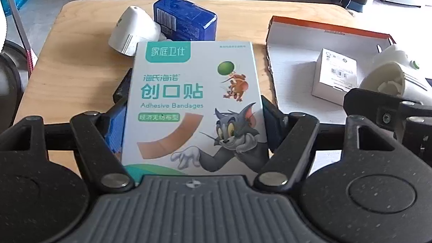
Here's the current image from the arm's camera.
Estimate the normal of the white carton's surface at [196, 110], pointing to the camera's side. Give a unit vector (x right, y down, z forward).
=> x=0.06, y=-0.39, z=-0.92
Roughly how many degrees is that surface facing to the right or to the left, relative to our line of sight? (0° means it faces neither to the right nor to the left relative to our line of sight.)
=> 0 deg
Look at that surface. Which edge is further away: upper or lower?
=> Upper
